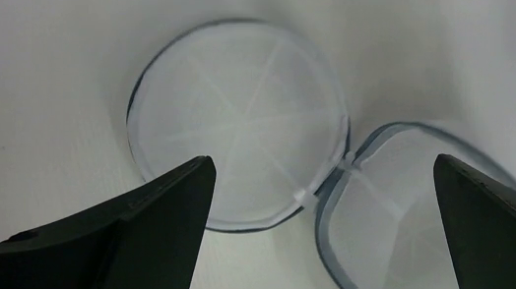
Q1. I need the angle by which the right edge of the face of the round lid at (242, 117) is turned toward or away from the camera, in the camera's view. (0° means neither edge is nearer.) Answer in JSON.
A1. {"direction": "away", "degrees": 8}

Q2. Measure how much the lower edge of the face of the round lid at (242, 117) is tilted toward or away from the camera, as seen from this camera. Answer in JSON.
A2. {"direction": "away", "degrees": 3}

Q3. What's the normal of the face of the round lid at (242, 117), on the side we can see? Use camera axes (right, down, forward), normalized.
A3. x=0.17, y=0.12, z=-0.98

